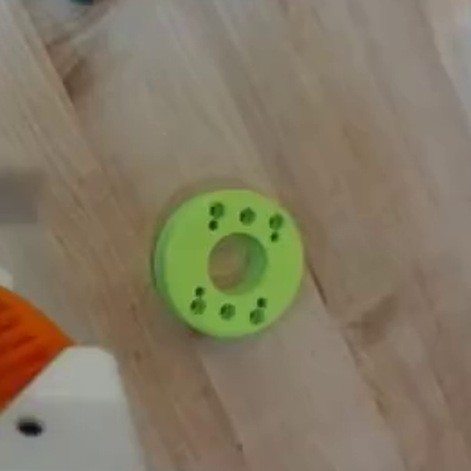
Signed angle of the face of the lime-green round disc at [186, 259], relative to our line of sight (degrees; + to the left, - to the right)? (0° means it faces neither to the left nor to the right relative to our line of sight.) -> -28
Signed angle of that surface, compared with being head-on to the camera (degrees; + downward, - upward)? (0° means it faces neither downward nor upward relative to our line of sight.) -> 6
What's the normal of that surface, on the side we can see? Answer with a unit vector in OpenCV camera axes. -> x=0.52, y=0.07, z=-0.85
